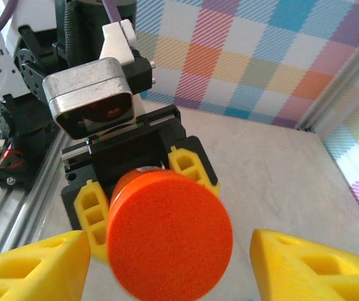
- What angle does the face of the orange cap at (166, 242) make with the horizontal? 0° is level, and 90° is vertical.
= 41 degrees
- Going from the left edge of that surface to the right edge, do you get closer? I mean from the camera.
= nope
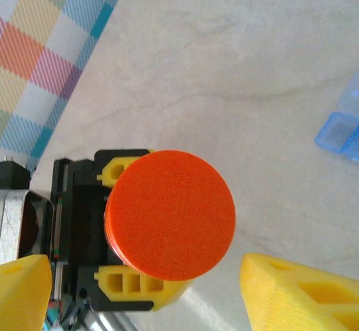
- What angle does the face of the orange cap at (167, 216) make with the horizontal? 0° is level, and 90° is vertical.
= 40 degrees
